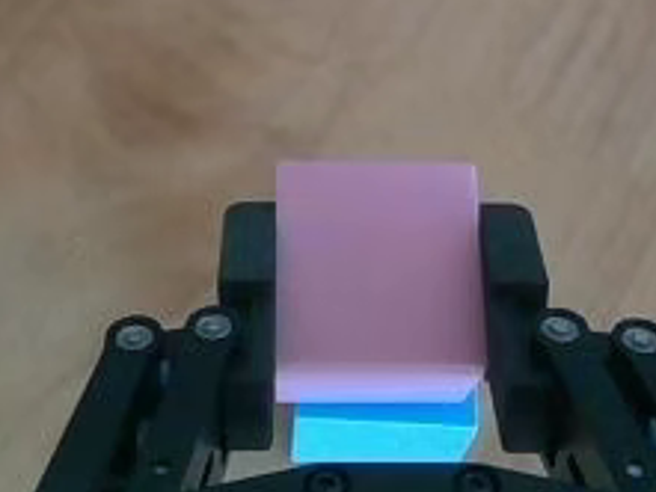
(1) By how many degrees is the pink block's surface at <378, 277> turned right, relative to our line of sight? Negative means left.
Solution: 3
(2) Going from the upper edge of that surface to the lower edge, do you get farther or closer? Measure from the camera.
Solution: Closer
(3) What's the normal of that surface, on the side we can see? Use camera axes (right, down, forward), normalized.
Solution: [0.02, -0.38, -0.93]
